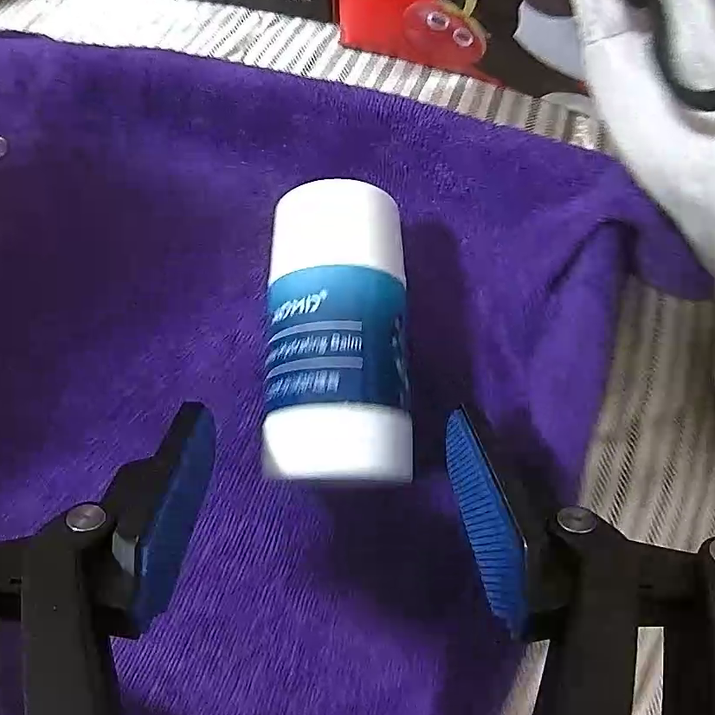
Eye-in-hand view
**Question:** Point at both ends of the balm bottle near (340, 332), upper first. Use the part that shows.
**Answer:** (343, 179) and (338, 484)

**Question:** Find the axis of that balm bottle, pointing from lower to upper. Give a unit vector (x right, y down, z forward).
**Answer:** (0.00, -0.95, 0.30)

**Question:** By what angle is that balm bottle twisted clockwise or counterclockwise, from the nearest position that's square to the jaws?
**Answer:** clockwise by 2°

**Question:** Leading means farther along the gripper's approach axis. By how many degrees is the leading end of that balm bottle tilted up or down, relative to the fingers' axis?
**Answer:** up by 49°

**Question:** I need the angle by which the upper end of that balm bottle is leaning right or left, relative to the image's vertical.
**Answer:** right by 1°

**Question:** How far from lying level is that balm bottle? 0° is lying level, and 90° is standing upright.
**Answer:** 0°

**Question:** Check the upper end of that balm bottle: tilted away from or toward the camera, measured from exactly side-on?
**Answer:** away

